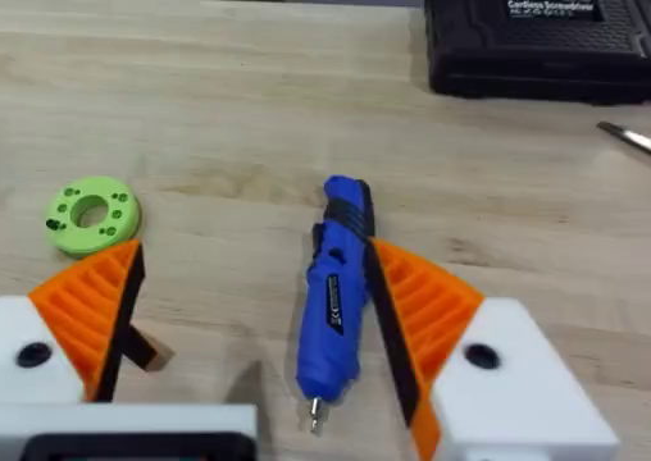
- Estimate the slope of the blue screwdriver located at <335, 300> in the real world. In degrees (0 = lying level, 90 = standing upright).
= 1 deg
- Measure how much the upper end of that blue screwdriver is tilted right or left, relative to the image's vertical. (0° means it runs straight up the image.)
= right by 8 deg
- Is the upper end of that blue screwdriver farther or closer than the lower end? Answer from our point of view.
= farther
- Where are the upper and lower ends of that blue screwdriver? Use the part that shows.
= <352, 177> and <316, 433>
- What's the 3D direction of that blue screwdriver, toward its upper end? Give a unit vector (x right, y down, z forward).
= x=0.14, y=-0.86, z=0.50
